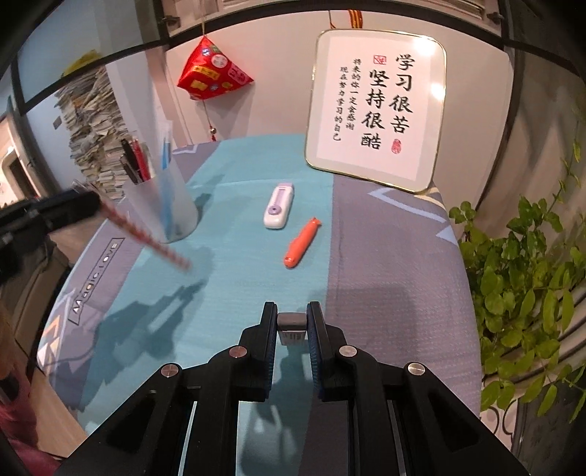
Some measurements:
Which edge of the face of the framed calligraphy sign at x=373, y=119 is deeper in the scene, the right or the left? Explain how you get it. Normal (right, down, forward): x=-0.49, y=0.33, z=-0.81
Result: the left edge
